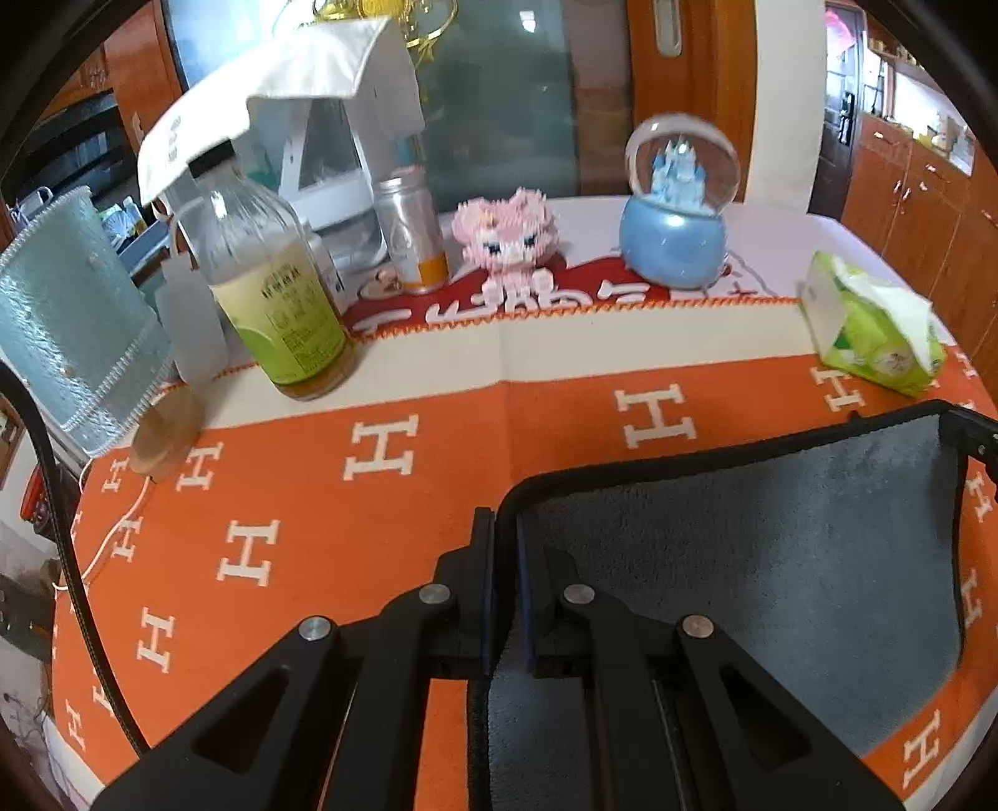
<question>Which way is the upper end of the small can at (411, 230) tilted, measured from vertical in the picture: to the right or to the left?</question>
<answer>left</answer>
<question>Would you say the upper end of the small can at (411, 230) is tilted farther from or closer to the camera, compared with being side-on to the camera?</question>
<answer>closer</answer>
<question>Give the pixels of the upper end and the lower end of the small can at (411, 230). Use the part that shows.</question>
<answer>(393, 169) and (430, 291)</answer>
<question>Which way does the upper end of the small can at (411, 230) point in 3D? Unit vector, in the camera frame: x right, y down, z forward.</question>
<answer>(-0.18, -0.70, -0.69)</answer>
